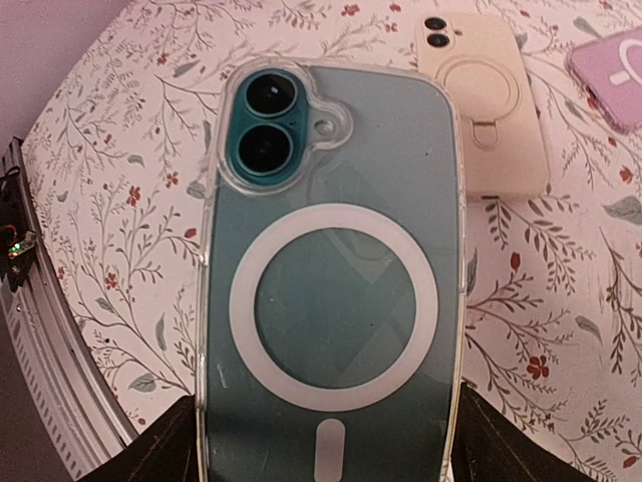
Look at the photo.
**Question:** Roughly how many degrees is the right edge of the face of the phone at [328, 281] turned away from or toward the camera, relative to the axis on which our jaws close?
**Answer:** Away by 3°

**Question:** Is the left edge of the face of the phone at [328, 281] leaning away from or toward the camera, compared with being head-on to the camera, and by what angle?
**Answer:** Toward by 4°

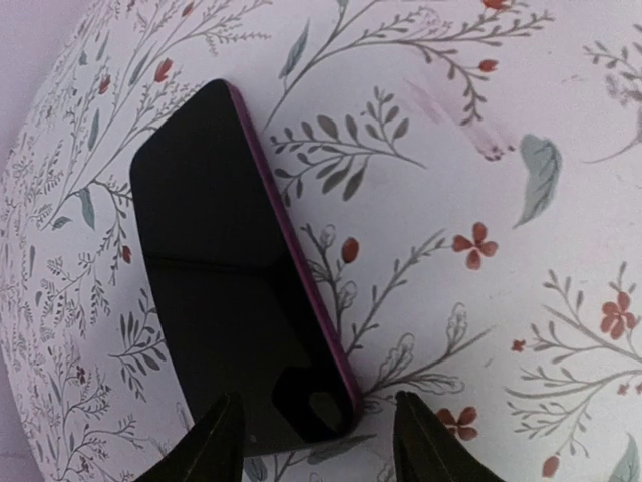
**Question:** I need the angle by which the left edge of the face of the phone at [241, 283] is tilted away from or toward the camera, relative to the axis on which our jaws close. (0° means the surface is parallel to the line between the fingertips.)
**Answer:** Away by 25°

